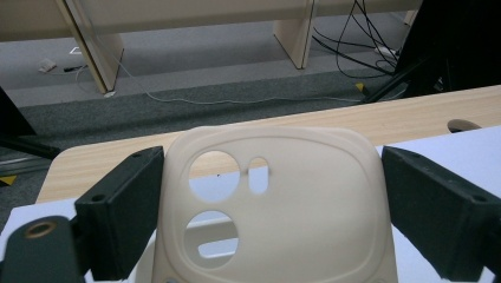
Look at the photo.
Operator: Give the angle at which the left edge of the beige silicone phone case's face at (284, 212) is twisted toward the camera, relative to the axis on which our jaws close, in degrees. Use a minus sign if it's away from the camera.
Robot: 0
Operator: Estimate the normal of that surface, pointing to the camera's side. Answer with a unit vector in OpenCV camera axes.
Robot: x=0.00, y=-0.12, z=-0.99
